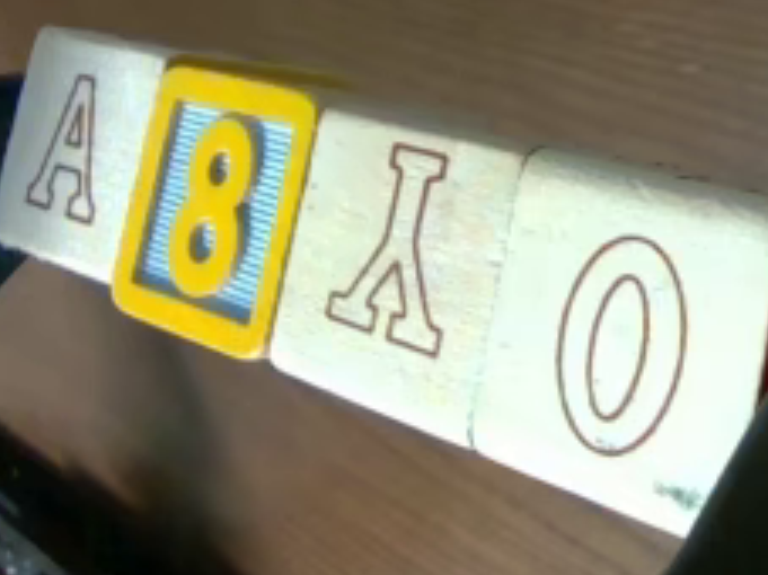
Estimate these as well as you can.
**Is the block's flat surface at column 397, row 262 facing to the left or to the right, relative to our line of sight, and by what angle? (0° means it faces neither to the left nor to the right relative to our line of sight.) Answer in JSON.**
{"direction": "left", "degrees": 44}

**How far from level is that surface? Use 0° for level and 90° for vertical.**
25 degrees

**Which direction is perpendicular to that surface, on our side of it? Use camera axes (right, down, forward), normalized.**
[-0.70, -0.05, -0.72]

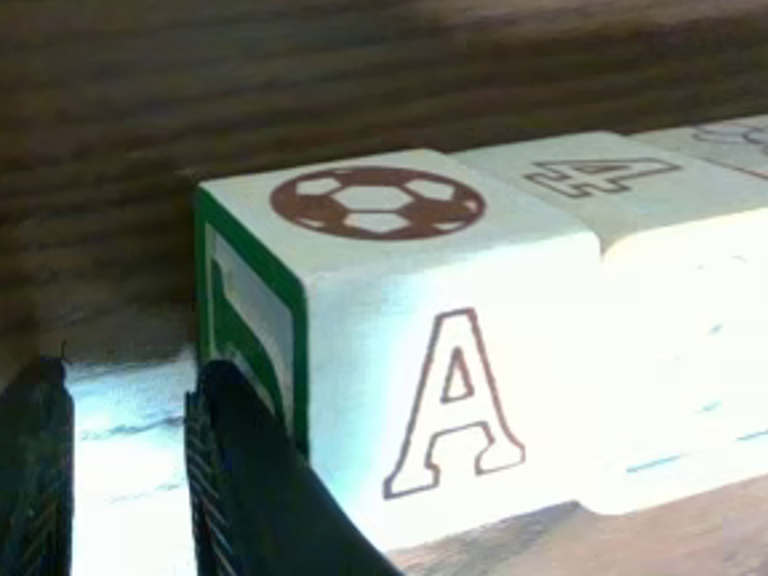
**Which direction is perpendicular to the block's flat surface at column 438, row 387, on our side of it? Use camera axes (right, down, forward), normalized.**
[0.49, 0.38, -0.79]

